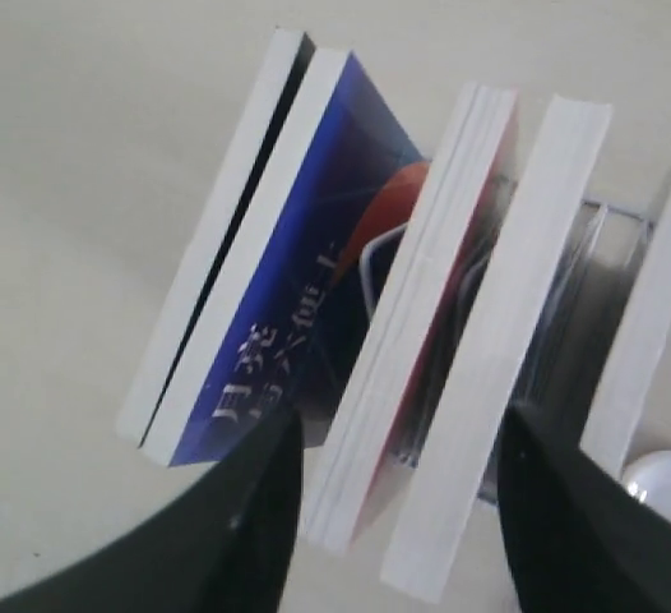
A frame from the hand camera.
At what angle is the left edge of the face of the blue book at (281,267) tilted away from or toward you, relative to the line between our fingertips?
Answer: Toward by 63°.
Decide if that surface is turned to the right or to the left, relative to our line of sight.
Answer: Right.
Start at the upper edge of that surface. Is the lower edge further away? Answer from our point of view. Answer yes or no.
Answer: Yes.
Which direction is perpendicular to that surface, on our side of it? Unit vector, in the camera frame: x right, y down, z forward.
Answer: (0.85, 0.34, -0.41)
